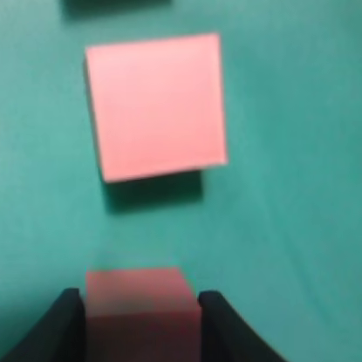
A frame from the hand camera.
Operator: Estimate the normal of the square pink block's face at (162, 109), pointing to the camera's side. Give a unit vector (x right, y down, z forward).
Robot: (0.20, 0.21, -0.96)
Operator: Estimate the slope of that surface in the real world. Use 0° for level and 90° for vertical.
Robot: 2 degrees
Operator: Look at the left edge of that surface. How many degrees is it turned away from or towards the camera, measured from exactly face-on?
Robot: 9 degrees towards
